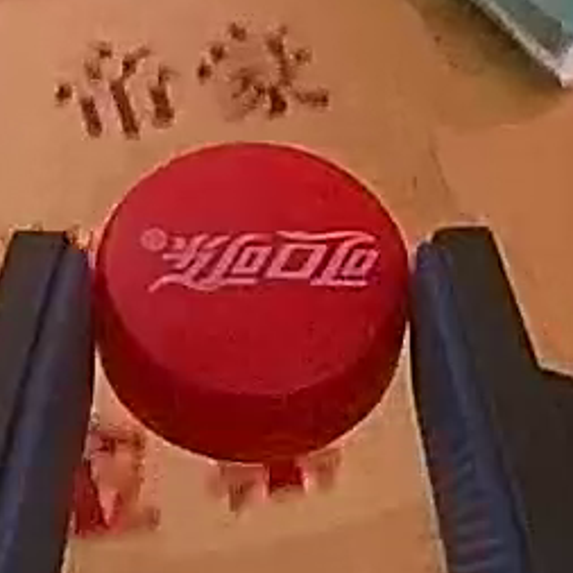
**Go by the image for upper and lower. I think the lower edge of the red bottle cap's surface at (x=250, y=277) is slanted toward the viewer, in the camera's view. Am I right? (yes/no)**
Yes.

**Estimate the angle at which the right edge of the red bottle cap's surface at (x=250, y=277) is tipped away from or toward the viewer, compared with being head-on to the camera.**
Away by 1°.

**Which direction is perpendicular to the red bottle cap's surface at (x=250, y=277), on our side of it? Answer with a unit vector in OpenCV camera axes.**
[0.03, -0.38, -0.93]

